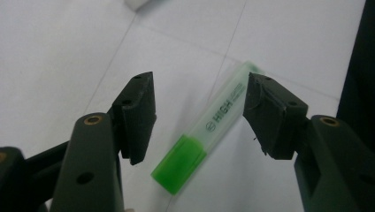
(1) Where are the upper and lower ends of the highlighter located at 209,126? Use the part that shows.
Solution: 254,65 and 163,187
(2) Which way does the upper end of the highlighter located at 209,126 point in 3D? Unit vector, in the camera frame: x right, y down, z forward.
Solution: (0.61, -0.78, 0.14)
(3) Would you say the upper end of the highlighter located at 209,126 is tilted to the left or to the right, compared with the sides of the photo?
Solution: right
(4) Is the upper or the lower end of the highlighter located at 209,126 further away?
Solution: upper
